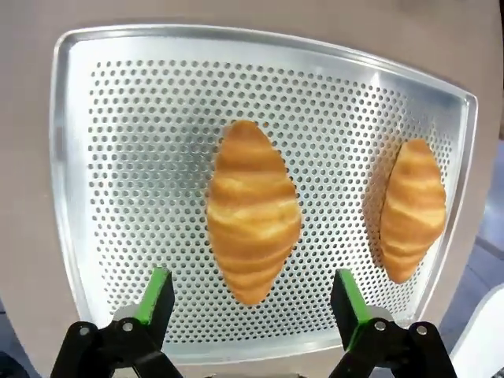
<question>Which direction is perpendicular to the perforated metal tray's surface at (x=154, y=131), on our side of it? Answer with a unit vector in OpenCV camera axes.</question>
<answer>x=0.20, y=0.27, z=-0.94</answer>
